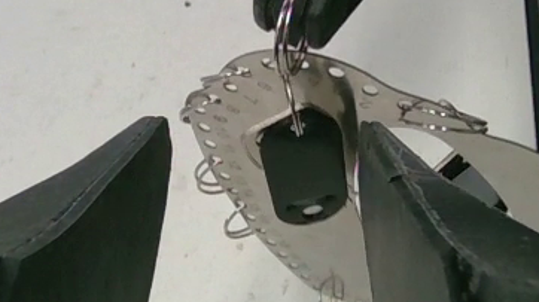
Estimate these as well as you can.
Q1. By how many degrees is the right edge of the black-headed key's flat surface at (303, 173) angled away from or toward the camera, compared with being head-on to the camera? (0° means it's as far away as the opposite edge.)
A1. Toward the camera by 1°

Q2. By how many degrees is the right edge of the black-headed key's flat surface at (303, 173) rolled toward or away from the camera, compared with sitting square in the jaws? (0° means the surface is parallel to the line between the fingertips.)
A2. Toward the camera by 1°

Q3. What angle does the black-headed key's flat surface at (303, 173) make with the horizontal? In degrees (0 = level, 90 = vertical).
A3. 61°

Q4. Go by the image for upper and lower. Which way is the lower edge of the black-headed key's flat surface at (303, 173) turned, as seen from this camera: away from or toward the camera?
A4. Away from the camera

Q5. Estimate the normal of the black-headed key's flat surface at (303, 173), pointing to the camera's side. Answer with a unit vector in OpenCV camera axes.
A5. x=-0.06, y=0.45, z=-0.89

